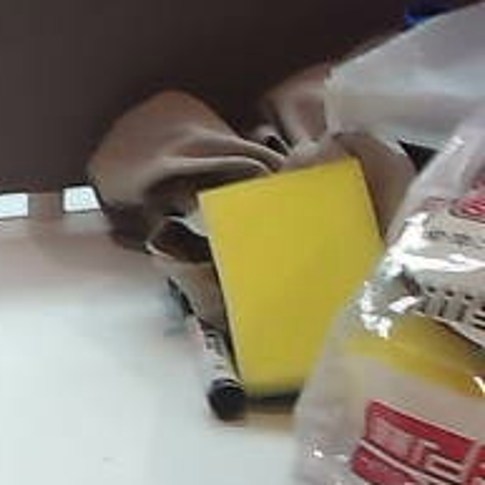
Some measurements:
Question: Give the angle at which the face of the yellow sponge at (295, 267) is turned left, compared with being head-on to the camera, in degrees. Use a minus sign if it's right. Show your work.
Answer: Normal (right, down, forward): (-0.13, -0.38, -0.92)
Result: 6

